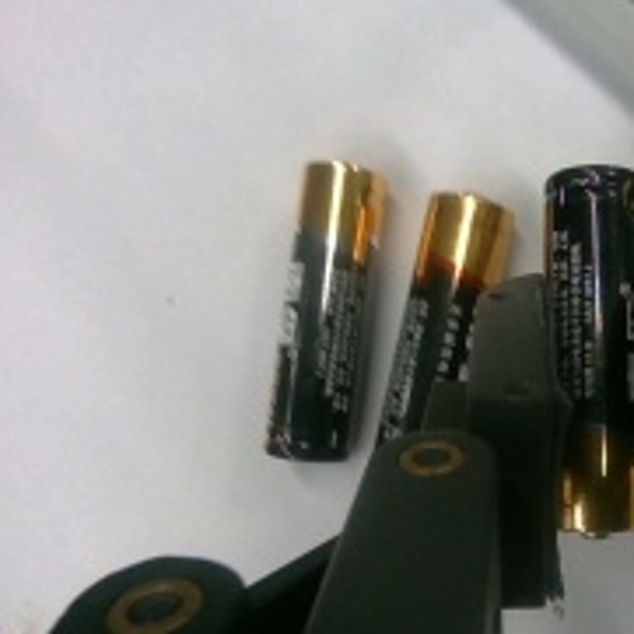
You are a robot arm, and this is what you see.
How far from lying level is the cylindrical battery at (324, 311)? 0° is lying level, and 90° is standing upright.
1 degree.

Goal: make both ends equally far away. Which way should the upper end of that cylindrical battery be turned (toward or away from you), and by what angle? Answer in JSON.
{"turn": "toward", "degrees": 4}

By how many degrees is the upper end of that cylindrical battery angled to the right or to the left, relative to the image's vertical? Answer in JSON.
{"direction": "right", "degrees": 8}

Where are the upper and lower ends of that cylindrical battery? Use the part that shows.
(346, 162) and (303, 459)

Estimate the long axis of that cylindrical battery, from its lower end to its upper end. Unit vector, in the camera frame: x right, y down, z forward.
[0.14, -0.99, 0.05]

